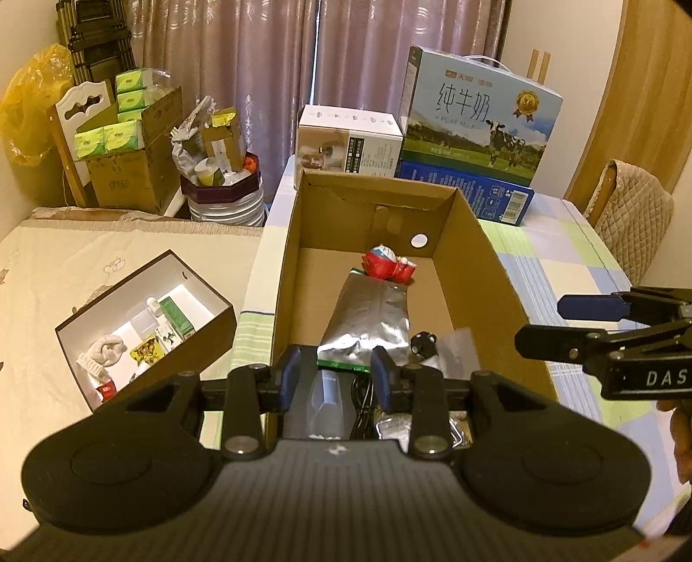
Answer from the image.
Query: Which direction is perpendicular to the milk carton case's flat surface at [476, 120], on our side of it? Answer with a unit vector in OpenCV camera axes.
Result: x=-0.04, y=0.72, z=-0.70
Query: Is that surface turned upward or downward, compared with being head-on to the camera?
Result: Down
